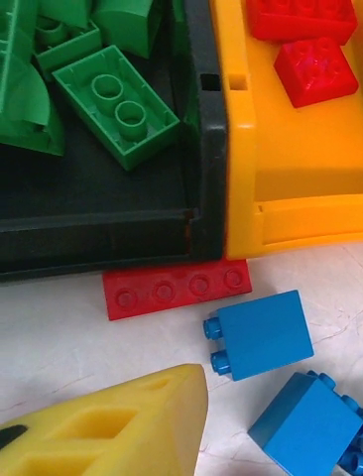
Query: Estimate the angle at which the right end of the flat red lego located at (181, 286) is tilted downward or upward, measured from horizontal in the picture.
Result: Up by 8 degrees
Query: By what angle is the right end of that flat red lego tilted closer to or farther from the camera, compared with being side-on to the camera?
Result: Farther by 2 degrees
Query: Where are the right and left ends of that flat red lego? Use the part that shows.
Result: (250, 276) and (104, 296)
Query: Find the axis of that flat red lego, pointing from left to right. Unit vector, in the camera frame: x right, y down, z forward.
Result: (0.99, -0.11, 0.05)
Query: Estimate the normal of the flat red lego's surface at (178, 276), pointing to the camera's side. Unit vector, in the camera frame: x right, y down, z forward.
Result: (0.05, -0.12, -0.99)
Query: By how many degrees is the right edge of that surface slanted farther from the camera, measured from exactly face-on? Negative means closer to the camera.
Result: 2
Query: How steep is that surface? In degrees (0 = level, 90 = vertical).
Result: 5 degrees
